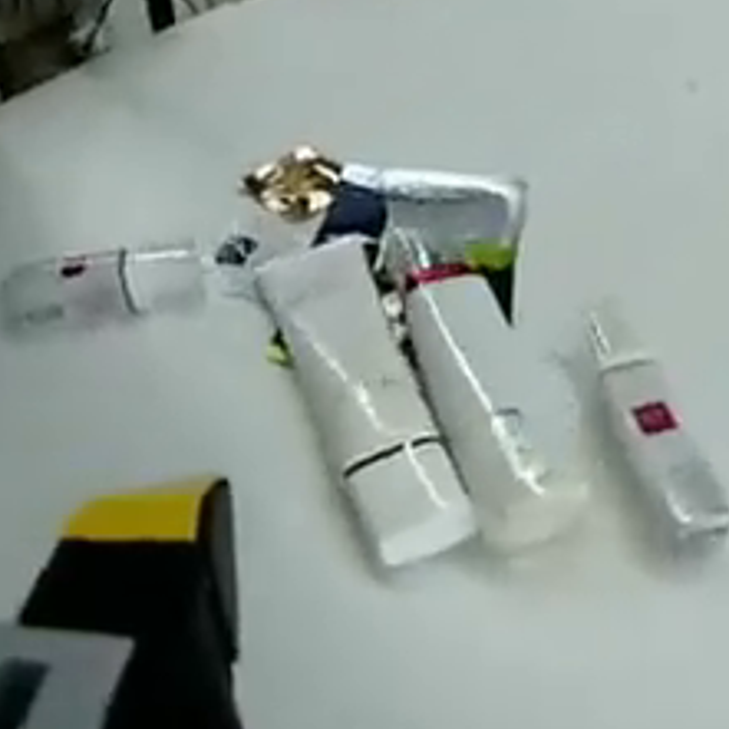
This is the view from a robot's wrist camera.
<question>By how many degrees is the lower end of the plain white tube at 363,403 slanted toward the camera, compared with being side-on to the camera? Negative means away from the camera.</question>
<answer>46</answer>
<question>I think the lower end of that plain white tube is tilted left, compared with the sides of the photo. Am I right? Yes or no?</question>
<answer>no</answer>
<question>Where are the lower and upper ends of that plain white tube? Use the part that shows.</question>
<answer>434,553 and 301,249</answer>
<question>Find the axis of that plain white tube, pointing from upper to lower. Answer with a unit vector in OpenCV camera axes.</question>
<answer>(0.28, 0.64, -0.72)</answer>
